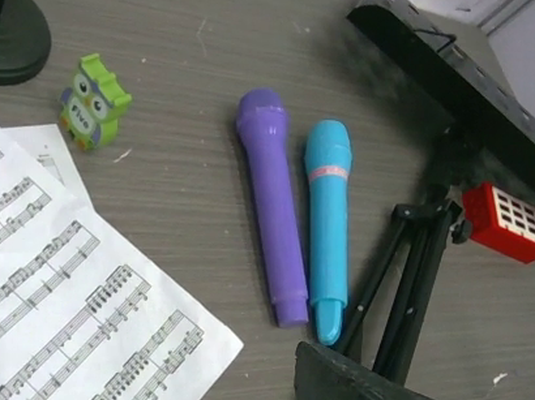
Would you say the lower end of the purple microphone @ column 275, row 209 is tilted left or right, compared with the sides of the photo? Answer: right
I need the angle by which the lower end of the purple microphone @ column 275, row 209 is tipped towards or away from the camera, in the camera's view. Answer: 26° towards the camera
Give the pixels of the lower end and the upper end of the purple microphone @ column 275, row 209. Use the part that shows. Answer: column 294, row 325 and column 255, row 89
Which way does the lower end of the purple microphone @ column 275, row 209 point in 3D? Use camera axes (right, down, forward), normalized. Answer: [0.15, 0.89, -0.44]
